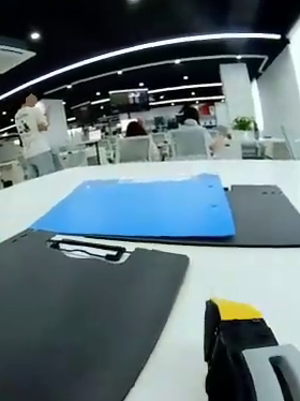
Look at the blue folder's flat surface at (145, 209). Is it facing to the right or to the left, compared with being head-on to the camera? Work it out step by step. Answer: Normal (right, down, forward): [-0.11, -0.92, -0.39]
Result: left
